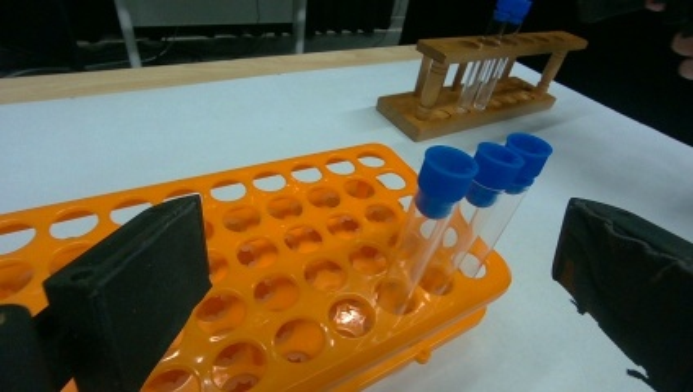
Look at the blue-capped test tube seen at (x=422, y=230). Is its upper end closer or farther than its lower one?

Closer.

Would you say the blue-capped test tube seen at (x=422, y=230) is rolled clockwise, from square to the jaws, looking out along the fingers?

Yes.

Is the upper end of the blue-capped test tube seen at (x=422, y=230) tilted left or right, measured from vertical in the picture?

Right.

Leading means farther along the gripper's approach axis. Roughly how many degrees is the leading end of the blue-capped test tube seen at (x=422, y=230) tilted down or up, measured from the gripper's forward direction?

64 degrees down.

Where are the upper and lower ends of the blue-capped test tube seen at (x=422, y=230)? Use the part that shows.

(x=458, y=149) and (x=387, y=310)

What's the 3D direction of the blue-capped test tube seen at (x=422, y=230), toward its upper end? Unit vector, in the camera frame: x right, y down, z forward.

x=0.14, y=-0.72, z=-0.68

